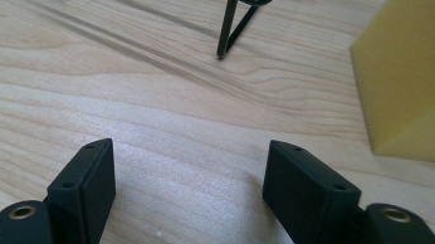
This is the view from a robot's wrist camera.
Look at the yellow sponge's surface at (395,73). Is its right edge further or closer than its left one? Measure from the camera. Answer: Closer.
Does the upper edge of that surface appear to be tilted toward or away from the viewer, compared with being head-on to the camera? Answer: Away from the viewer.
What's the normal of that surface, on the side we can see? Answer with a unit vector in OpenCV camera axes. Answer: [-0.98, -0.16, -0.10]
